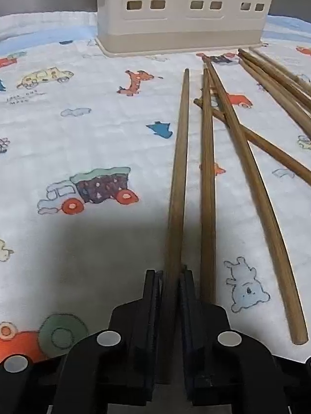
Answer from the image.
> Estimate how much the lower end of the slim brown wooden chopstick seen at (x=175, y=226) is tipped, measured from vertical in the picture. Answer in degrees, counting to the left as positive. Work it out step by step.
Ends: lower (x=163, y=383); upper (x=186, y=68)
Result: 4
